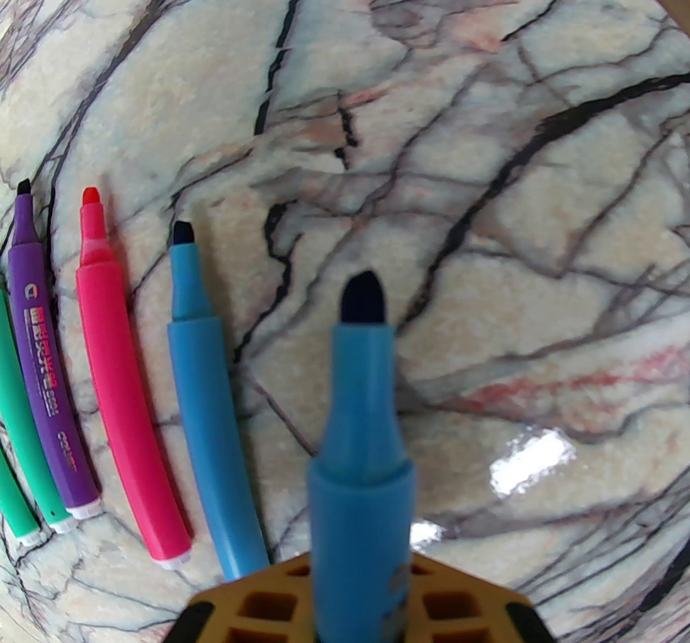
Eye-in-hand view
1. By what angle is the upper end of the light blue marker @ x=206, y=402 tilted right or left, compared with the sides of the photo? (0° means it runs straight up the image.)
left by 11°
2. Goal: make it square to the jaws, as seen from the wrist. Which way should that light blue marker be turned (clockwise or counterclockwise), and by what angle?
turn it clockwise by 7°
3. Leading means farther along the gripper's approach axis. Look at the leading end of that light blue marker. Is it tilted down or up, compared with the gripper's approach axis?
up
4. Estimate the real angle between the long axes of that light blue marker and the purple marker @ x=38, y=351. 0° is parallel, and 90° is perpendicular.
4°
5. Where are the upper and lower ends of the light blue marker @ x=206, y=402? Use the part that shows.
x=183, y=221 and x=250, y=576
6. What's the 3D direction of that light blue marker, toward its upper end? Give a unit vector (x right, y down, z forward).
[-0.12, -0.99, -0.05]
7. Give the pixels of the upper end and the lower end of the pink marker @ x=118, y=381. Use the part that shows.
x=93, y=186 and x=181, y=567
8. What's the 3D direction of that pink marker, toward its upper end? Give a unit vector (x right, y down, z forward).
[-0.18, -0.98, -0.05]
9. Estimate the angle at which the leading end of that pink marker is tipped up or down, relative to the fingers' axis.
up by 67°
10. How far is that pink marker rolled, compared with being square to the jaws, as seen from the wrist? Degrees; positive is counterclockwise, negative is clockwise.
11
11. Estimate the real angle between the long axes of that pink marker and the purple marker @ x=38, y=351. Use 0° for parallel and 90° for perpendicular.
1°
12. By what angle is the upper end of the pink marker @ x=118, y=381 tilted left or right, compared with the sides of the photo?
left by 13°
